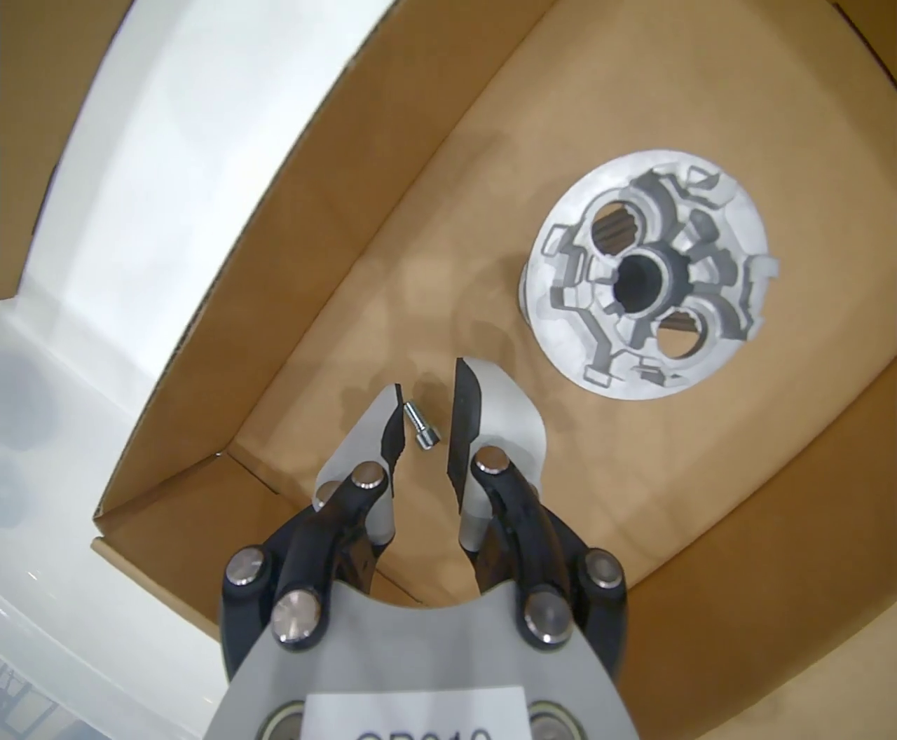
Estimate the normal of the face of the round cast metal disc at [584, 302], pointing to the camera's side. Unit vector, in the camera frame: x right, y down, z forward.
(-0.05, 0.26, -0.96)
